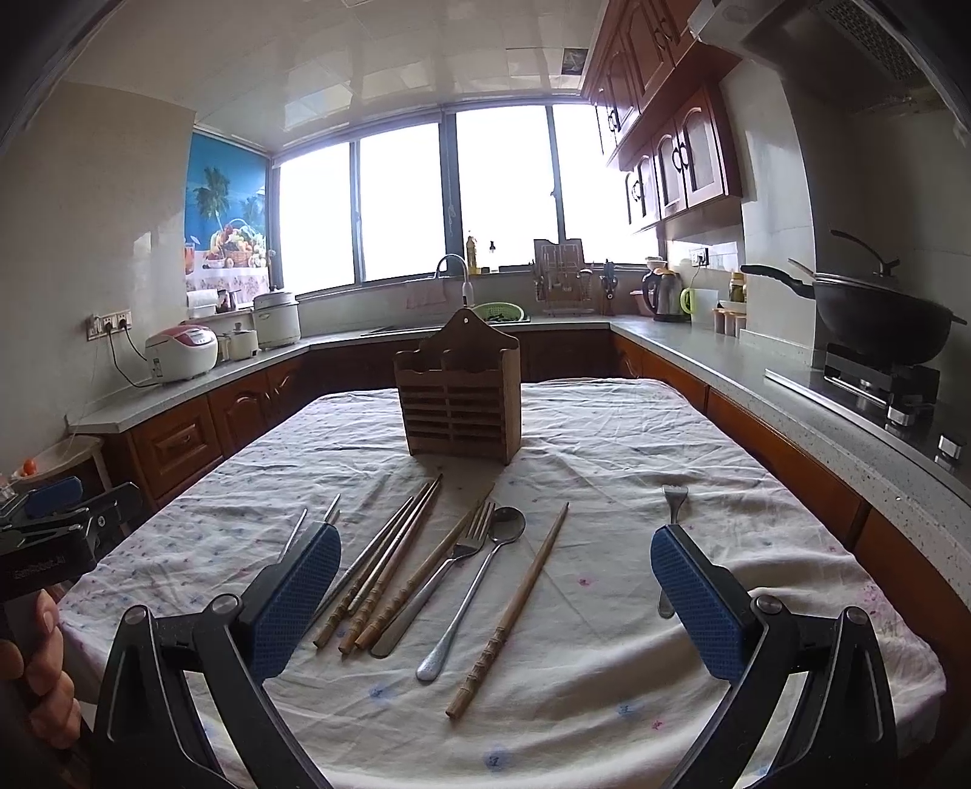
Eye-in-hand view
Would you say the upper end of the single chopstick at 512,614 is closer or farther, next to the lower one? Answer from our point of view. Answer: Farther.
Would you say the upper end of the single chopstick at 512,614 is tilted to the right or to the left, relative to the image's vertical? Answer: Right.
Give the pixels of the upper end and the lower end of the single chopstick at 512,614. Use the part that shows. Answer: 567,503 and 449,718
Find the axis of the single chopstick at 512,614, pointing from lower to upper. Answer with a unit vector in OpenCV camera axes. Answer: (0.42, -0.25, 0.87)
